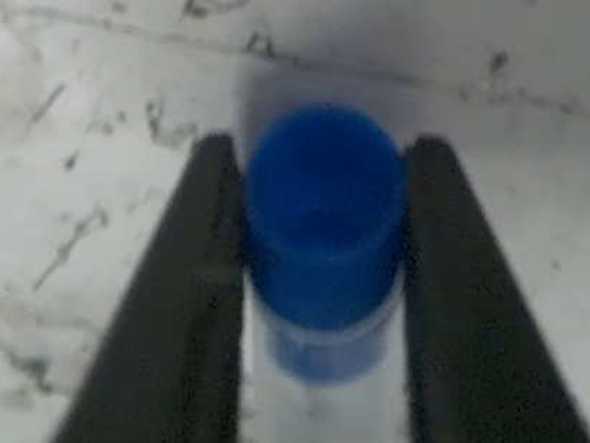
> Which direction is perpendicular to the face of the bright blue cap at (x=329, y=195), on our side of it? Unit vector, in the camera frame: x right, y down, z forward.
x=0.00, y=-0.29, z=-0.96
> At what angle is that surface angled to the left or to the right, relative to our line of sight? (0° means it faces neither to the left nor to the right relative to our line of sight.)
2° to the right.
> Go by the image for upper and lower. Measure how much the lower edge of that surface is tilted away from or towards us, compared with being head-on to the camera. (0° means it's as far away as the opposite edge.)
18° towards us.
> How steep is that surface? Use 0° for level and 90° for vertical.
69°.
